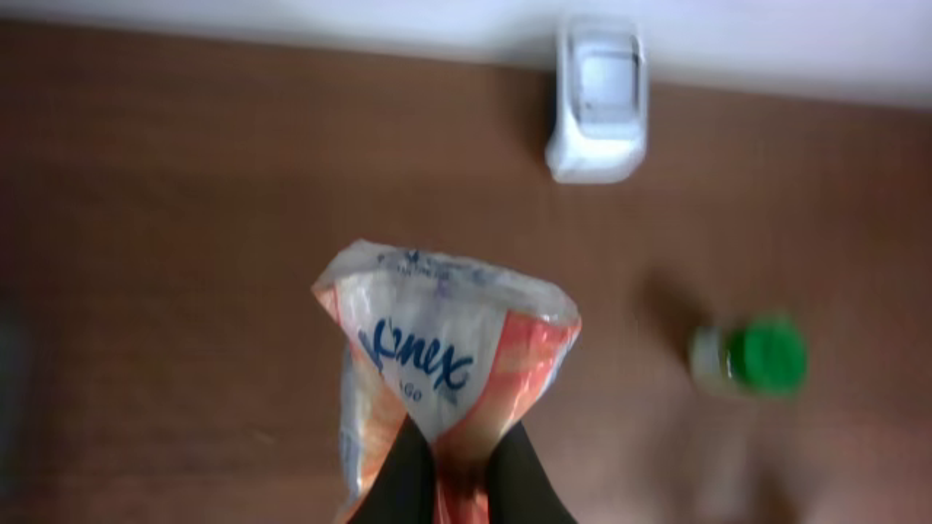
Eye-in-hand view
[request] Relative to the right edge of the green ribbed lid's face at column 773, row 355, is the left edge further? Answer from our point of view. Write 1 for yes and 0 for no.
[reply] 0
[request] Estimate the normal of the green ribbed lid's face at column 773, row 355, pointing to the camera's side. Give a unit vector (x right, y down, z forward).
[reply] (0.19, -0.11, -0.98)
